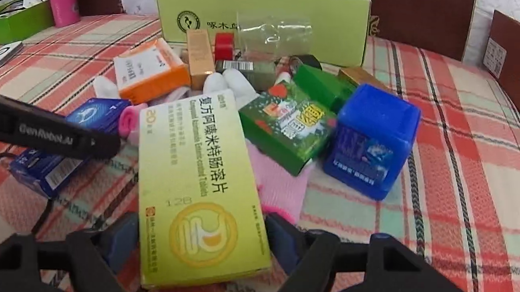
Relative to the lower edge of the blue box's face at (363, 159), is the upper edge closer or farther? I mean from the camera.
Closer.
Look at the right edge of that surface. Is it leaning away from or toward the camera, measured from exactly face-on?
Toward the camera.
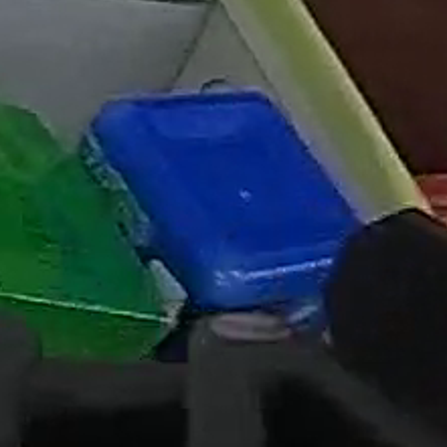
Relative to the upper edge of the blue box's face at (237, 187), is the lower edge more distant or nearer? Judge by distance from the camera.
Nearer.
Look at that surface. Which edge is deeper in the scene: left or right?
The right edge.
